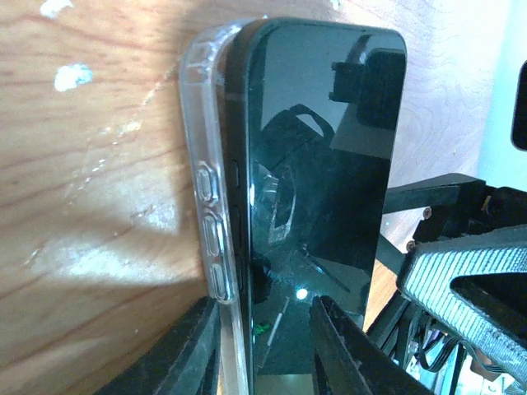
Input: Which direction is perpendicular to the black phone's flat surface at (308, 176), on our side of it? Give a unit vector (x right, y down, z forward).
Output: (0.49, 0.34, -0.81)
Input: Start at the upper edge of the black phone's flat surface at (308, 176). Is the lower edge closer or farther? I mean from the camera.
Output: Farther.
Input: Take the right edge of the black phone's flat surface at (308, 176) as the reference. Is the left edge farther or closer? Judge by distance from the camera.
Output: Closer.
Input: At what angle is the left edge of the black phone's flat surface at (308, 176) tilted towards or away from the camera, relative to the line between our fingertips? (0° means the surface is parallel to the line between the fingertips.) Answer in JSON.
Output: {"direction": "towards", "degrees": 29}
